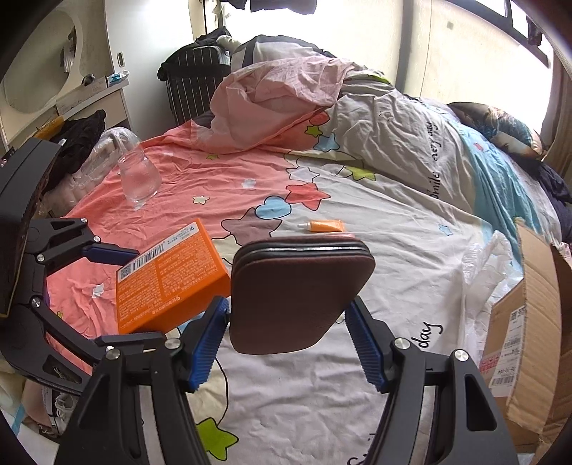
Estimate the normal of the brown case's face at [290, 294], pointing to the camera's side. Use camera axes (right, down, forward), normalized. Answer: [0.14, 0.61, -0.78]
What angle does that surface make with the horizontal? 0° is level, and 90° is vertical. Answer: 79°
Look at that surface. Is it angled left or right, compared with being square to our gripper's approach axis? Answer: right
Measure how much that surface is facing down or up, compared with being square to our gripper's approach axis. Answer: down by 26°
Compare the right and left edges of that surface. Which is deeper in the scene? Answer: the right edge
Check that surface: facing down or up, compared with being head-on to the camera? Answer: down
